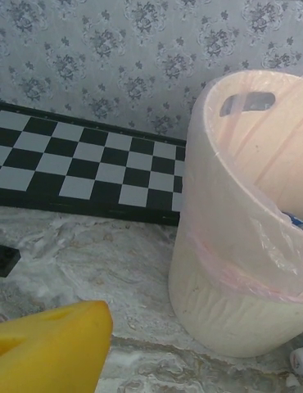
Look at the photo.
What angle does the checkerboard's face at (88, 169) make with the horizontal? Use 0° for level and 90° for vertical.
1°

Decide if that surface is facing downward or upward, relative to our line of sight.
Up

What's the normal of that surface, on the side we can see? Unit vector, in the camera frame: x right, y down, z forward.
[0.11, -0.64, -0.76]

